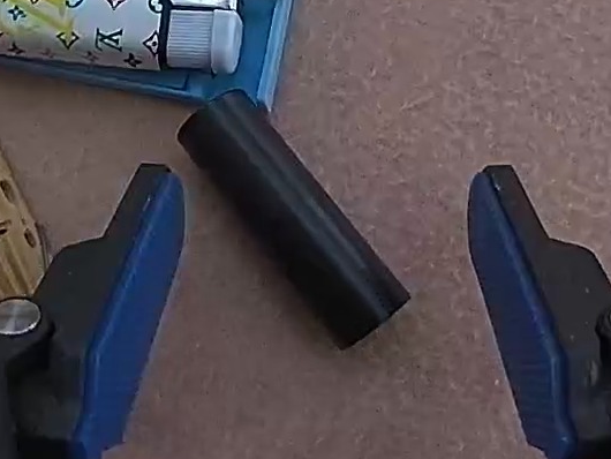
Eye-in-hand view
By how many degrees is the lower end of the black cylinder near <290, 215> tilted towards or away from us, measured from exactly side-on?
6 degrees towards
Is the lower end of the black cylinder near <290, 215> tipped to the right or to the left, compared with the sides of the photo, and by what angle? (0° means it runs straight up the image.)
38 degrees right
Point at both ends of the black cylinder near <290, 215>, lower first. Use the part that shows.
<379, 326> and <205, 101>
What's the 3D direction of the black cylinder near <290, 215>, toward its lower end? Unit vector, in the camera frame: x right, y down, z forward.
[0.61, 0.79, -0.07]
